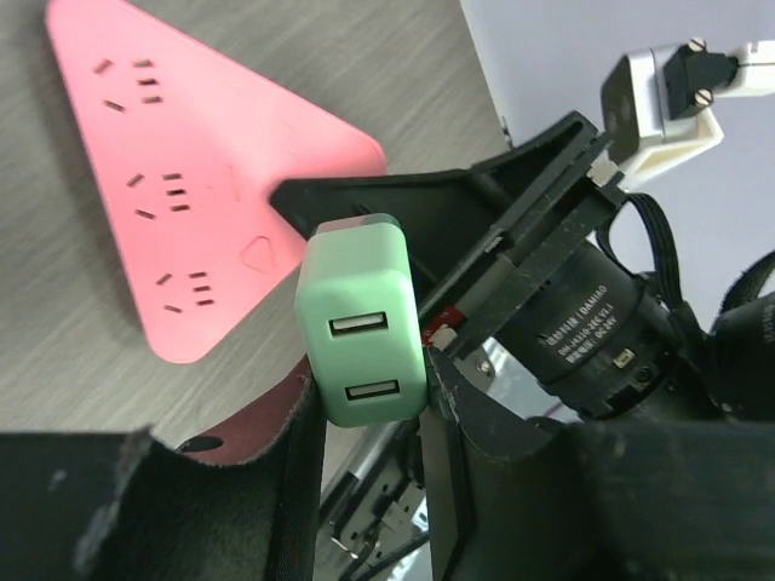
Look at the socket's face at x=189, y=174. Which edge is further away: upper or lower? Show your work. Normal (right, down, forward): x=0.11, y=0.37, z=-0.92
Result: lower
